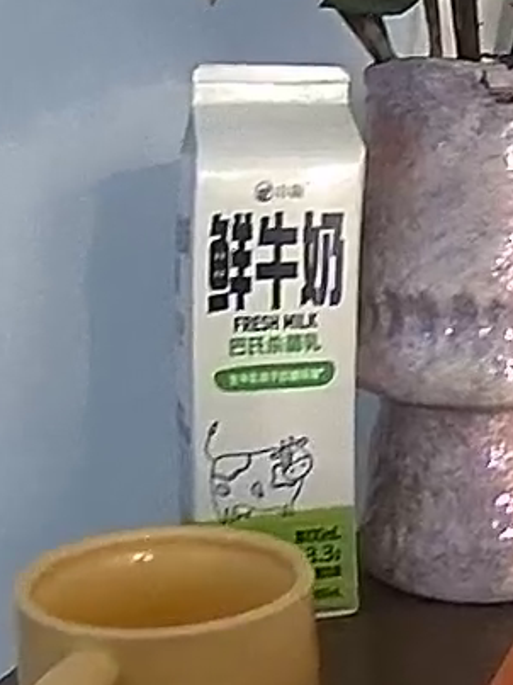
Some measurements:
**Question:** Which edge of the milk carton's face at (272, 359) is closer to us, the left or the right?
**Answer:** left

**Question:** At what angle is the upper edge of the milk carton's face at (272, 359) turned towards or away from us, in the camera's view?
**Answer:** towards by 8 degrees

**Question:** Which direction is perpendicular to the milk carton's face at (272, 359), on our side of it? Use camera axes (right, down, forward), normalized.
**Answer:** (0.18, 0.13, -0.97)

